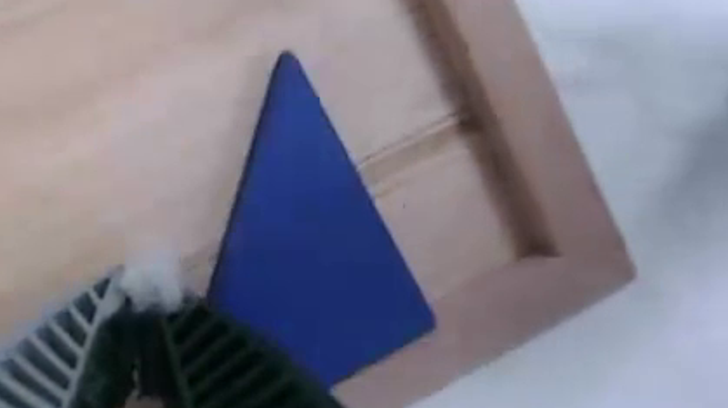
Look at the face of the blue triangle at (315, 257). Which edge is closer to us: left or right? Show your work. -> Normal (right, down, forward): (0.30, 0.14, -0.94)
Result: Left.
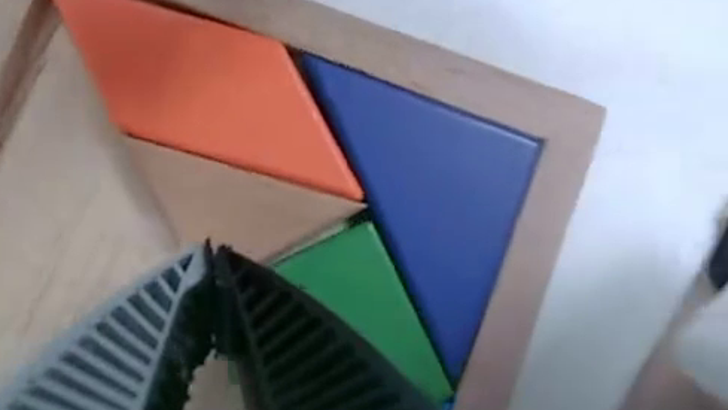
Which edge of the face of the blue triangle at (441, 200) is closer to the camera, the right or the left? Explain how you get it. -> Normal (right, down, forward): (0.15, 0.00, -0.99)
Result: Left.
